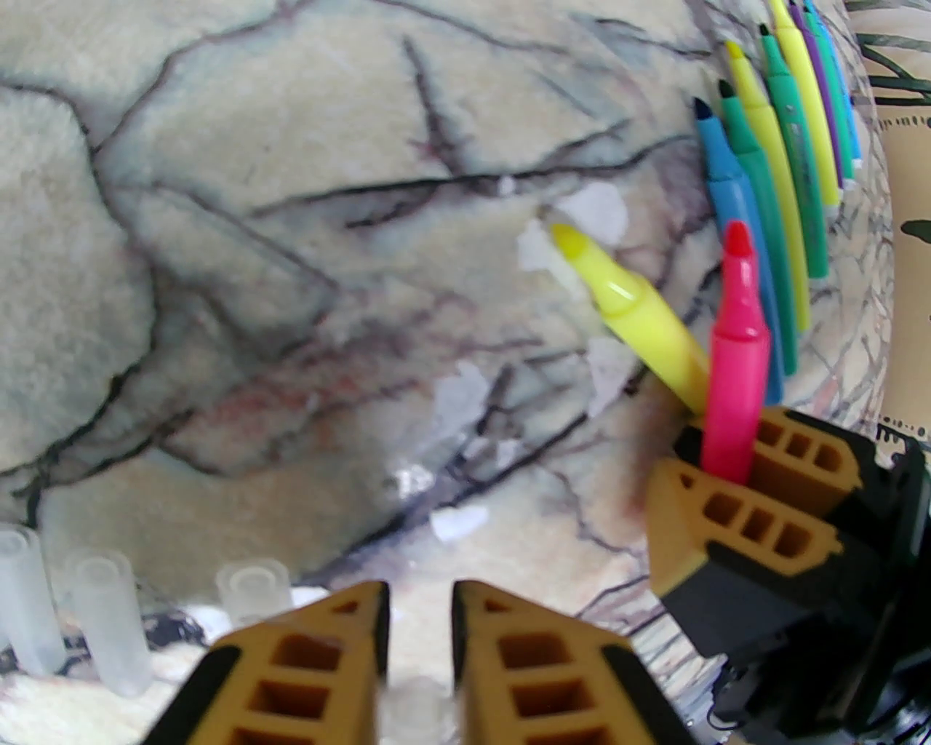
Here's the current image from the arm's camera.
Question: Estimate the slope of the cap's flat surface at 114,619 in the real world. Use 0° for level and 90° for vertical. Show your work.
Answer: Normal (right, down, forward): [0.49, 0.23, -0.84]
Up: [0.48, 0.23, -0.85]
Result: 1°

